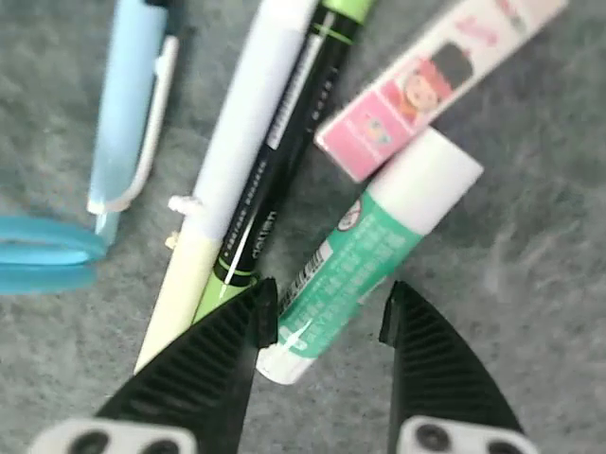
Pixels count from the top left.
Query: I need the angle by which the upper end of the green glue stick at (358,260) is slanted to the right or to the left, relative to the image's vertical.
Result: right by 40 deg
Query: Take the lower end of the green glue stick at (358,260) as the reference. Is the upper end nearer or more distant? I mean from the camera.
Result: nearer
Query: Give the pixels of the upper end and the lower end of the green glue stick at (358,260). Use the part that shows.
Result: (454,144) and (263,375)
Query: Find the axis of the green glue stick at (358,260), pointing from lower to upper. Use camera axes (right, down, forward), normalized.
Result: (0.57, -0.76, -0.31)
